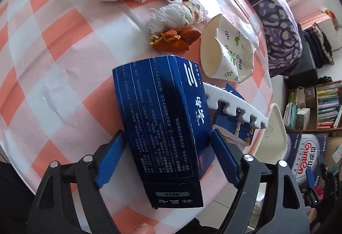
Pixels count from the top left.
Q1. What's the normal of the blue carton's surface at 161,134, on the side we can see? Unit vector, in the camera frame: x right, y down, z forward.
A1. (-0.18, 0.21, -0.96)

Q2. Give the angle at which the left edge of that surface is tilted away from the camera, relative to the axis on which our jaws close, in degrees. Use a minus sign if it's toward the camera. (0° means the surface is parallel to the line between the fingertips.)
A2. 12

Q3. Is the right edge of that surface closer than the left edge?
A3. Yes

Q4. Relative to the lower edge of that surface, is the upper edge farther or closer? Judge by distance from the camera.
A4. Closer

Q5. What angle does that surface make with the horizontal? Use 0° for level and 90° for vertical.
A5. 35 deg

